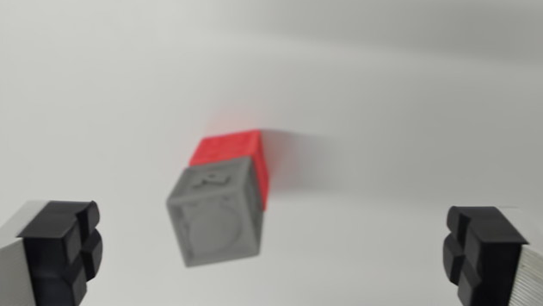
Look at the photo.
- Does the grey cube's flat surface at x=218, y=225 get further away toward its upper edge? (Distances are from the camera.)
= No.
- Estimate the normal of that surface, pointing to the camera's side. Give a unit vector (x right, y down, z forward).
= (-0.03, 0.32, -0.95)
